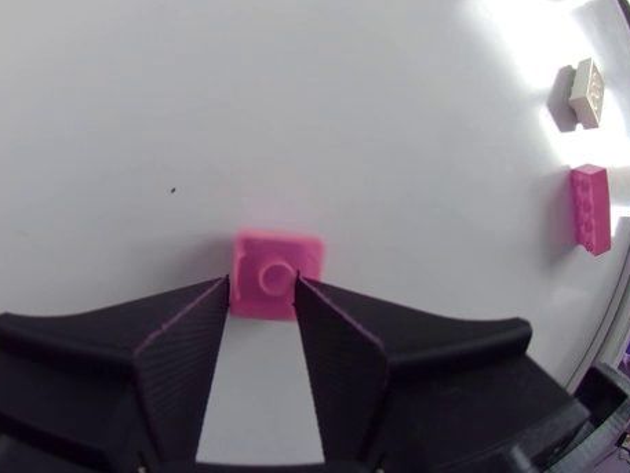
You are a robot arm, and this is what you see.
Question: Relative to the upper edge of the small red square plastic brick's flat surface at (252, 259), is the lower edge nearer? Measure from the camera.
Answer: Nope

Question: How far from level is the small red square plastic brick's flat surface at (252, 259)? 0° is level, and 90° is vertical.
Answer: 4°

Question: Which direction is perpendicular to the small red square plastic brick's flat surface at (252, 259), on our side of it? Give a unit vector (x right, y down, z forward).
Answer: [0.18, 0.17, -0.97]

